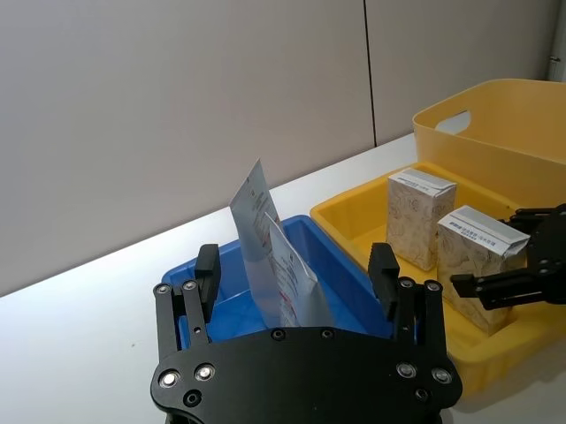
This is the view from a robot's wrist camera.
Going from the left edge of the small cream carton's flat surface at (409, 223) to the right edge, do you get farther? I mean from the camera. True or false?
False
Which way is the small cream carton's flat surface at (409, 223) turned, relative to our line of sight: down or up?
Down
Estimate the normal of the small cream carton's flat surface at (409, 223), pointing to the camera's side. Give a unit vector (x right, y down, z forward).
[-0.82, 0.40, -0.41]
